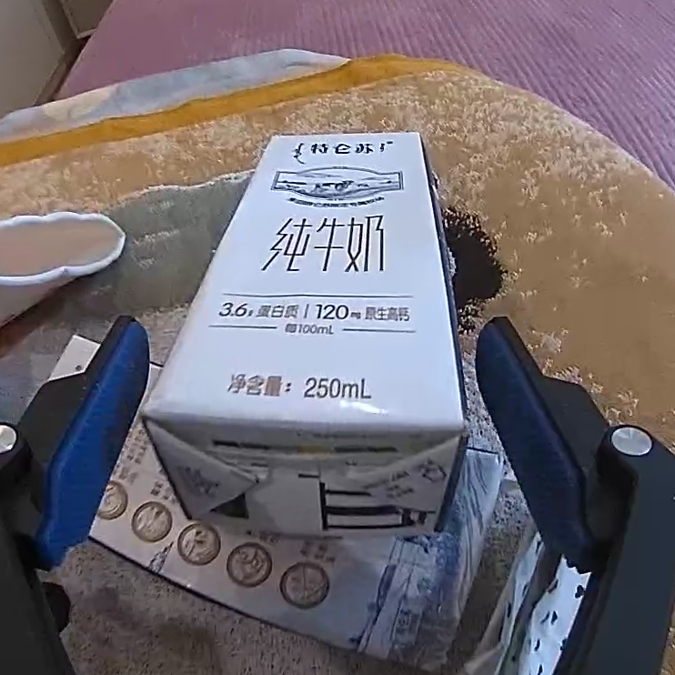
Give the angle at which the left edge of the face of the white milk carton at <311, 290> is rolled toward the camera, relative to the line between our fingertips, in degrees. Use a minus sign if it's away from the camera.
-5
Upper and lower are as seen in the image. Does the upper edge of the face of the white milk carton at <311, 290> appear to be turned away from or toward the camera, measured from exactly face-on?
Away from the camera.
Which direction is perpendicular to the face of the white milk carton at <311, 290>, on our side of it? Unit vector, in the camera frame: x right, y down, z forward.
[-0.07, -0.74, -0.67]
